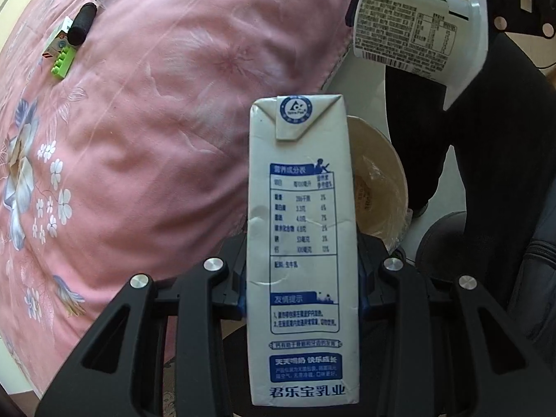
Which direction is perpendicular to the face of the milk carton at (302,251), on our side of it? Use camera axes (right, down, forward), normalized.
[-0.07, -0.17, -0.98]
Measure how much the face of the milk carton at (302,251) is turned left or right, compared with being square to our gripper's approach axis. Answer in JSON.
{"direction": "right", "degrees": 2}
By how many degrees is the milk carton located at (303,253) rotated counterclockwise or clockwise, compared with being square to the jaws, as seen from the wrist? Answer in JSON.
{"direction": "none", "degrees": 0}
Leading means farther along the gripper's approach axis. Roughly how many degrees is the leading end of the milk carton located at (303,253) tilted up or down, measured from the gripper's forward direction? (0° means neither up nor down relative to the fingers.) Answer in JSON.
{"direction": "up", "degrees": 53}
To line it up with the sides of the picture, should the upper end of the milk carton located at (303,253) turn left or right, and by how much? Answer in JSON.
{"turn": "none", "degrees": 0}
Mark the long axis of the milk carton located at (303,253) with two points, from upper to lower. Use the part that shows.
(304,95) and (304,407)
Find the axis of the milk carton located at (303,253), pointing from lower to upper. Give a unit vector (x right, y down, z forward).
[0.03, -0.99, 0.16]
